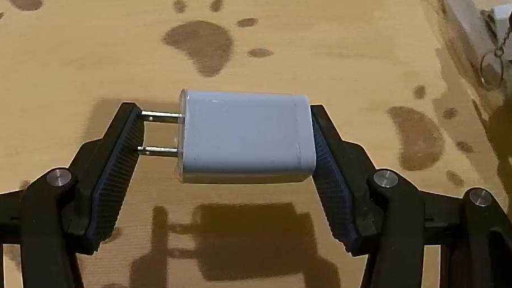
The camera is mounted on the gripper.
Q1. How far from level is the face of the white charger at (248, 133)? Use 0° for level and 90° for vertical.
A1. 6°

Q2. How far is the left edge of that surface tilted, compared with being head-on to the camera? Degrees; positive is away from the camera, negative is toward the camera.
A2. -9

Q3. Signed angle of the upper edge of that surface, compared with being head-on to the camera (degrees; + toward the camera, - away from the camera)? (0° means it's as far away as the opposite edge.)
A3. -20

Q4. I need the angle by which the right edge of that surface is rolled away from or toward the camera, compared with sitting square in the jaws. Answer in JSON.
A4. {"direction": "away", "degrees": 3}

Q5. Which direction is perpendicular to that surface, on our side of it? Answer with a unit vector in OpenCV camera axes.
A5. [0.16, -0.31, -0.94]

